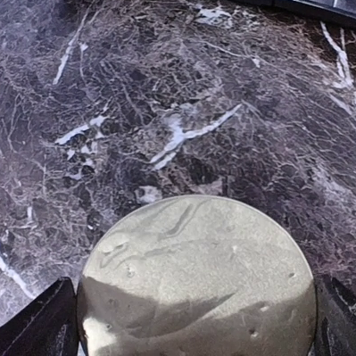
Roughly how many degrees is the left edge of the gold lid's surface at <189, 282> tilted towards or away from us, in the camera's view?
2 degrees away.
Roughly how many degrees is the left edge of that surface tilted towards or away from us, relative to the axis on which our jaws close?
1 degree away.
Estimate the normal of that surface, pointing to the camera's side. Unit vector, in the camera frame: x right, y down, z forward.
[-0.07, -0.38, -0.92]
